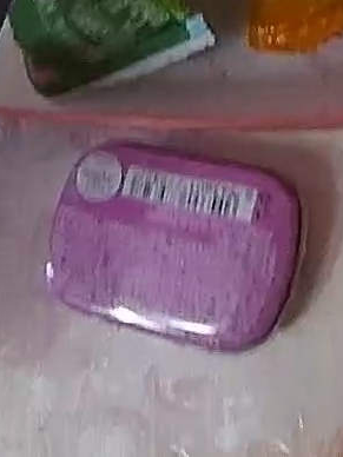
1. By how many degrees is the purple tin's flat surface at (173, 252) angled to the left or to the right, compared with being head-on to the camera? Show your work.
Normal (right, down, forward): (-0.37, -0.02, -0.93)
Result: left by 21°
